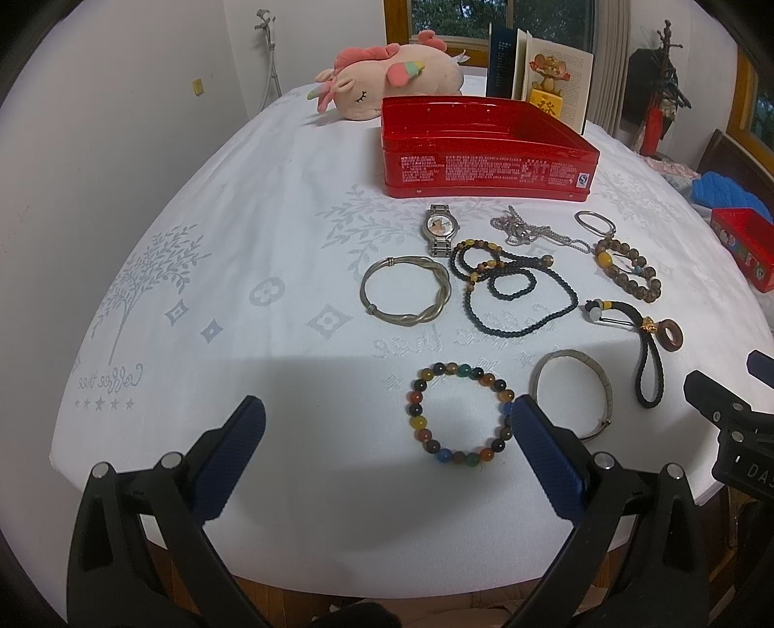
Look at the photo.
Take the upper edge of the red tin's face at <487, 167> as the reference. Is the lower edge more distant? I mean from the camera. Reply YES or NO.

YES

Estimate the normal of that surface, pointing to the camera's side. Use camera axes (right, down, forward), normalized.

[0.01, 0.79, -0.62]

